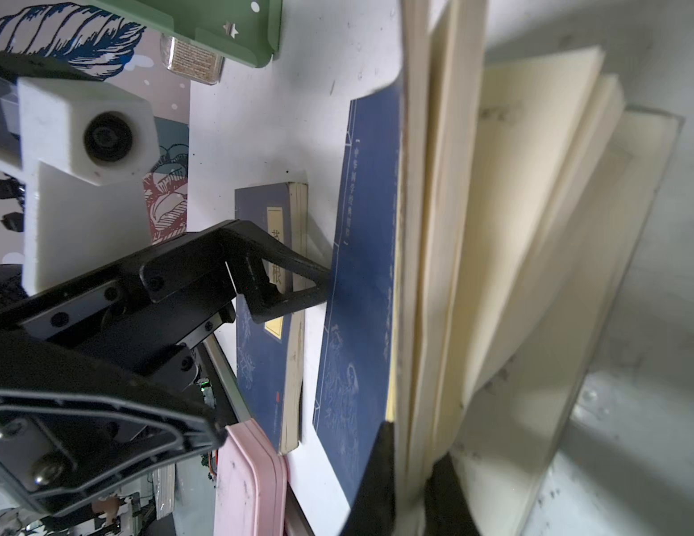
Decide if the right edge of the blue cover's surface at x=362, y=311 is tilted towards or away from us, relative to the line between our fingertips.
towards
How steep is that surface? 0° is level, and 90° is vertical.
6°
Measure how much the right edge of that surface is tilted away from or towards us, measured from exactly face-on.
59° towards
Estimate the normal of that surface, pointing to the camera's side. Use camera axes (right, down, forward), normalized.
(-0.88, 0.00, -0.47)
